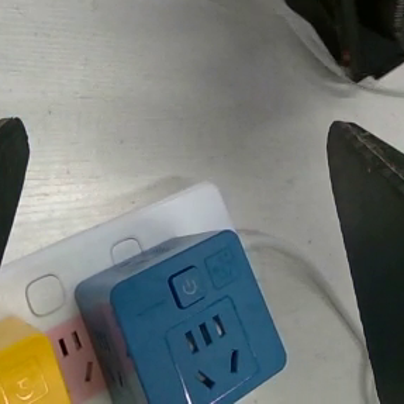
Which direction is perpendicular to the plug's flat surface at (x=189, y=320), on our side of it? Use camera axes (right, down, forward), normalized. (0.40, -0.13, -0.91)
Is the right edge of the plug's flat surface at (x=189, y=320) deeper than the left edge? yes
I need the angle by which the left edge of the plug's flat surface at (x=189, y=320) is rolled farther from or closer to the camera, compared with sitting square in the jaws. closer to the camera by 24°
